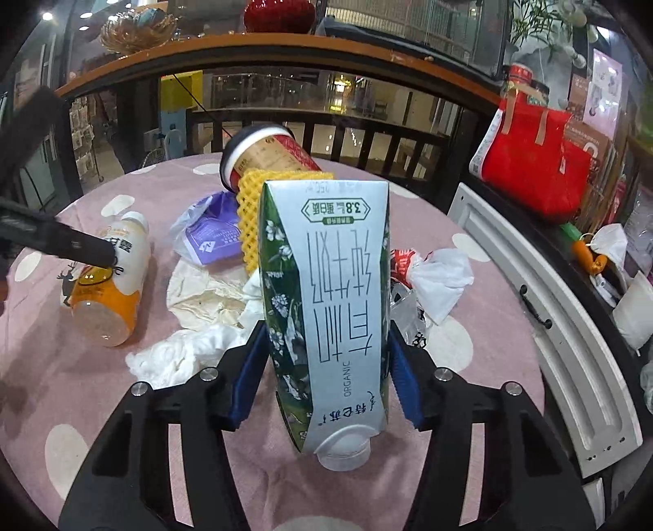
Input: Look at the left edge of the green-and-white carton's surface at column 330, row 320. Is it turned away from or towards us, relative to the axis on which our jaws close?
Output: towards
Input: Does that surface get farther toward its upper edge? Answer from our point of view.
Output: nope
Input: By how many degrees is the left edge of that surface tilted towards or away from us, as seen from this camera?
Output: towards by 13°
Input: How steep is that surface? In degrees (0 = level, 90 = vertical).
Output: 57°
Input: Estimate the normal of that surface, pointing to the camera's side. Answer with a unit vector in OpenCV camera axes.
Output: (0.19, 0.13, -0.97)
